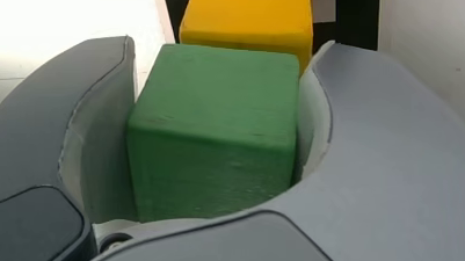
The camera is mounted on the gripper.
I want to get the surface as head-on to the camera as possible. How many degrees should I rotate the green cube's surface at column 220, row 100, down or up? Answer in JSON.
{"turn": "down", "degrees": 46}

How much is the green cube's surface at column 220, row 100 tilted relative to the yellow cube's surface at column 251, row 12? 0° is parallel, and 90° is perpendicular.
5 degrees.

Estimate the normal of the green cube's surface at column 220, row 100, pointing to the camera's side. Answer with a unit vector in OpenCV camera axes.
[0.03, -0.68, -0.73]

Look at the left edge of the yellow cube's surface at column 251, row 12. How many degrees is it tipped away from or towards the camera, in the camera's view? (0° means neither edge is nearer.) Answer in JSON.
{"direction": "away", "degrees": 5}

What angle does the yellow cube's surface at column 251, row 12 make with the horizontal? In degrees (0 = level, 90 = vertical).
88 degrees.

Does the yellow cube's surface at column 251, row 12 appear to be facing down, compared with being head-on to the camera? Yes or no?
No.

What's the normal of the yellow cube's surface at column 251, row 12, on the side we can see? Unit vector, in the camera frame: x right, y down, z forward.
[-0.04, -0.70, -0.71]

